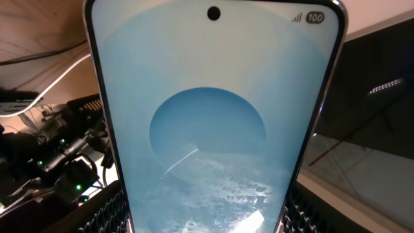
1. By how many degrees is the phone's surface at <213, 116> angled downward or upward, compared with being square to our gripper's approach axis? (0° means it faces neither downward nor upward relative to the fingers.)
down by 2 degrees
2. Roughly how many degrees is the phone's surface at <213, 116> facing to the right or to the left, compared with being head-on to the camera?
left by 3 degrees
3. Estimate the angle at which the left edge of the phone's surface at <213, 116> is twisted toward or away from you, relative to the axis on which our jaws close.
away by 3 degrees
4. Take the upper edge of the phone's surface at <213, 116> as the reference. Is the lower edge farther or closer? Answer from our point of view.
farther
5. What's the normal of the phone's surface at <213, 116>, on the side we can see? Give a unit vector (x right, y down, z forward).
x=-0.07, y=0.47, z=-0.88
